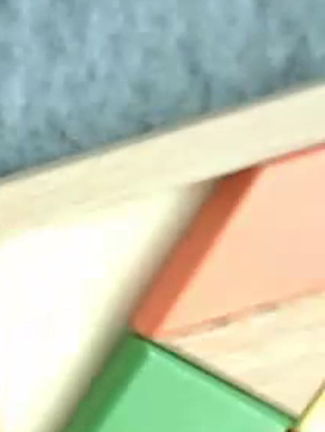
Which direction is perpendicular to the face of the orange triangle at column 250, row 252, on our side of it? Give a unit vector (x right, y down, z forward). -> [0.45, 0.14, -0.88]
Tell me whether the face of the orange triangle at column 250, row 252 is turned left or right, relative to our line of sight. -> Right.
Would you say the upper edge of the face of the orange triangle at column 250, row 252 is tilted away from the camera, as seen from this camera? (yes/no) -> No.
